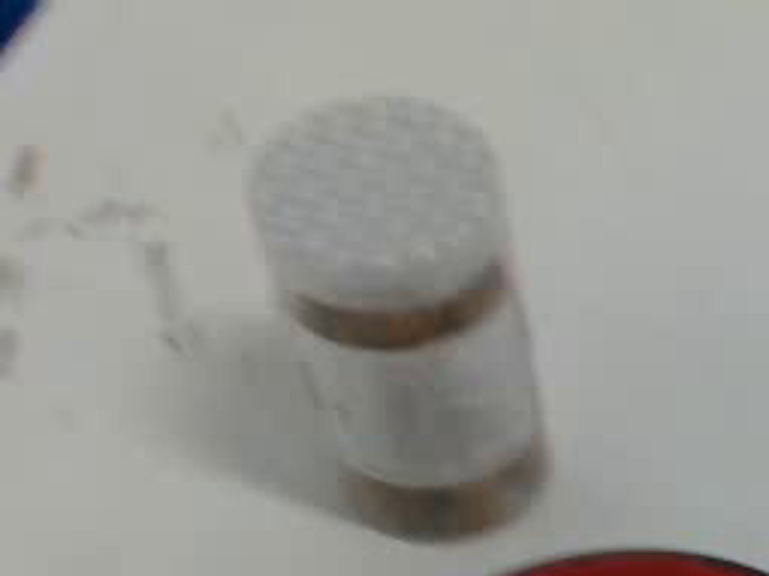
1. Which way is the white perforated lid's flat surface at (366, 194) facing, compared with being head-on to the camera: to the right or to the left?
left
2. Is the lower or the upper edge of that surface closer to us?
lower
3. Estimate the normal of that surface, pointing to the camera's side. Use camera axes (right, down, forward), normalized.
[-0.17, -0.68, -0.71]
